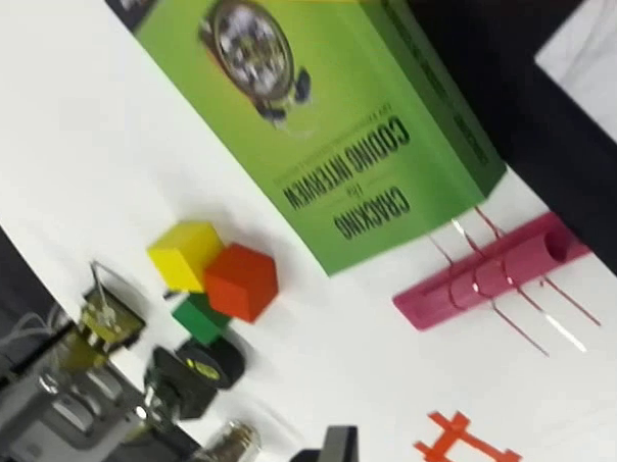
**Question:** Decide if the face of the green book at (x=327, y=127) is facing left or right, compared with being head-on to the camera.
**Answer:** left

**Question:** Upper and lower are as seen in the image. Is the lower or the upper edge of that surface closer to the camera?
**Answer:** upper

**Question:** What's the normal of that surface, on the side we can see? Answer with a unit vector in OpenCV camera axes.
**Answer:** (-0.54, 0.54, -0.65)

